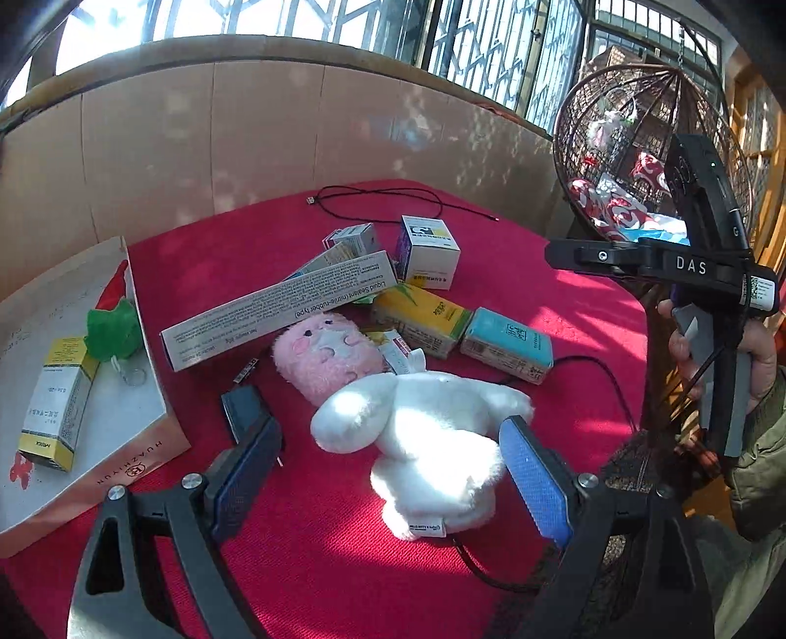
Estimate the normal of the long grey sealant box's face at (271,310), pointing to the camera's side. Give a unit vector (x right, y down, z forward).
x=0.41, y=-0.09, z=-0.91
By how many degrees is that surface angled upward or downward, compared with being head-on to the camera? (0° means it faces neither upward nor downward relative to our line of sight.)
7 degrees upward
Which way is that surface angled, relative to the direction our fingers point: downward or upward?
upward
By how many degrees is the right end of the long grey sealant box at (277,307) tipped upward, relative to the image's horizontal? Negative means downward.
22
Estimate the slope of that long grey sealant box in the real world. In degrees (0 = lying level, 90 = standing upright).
8 degrees
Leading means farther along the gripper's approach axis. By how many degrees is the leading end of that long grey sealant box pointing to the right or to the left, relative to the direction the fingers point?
62 degrees to the right
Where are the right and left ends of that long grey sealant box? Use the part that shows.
(391,265) and (167,355)
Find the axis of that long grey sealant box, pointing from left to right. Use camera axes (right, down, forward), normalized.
x=0.84, y=-0.36, z=0.41
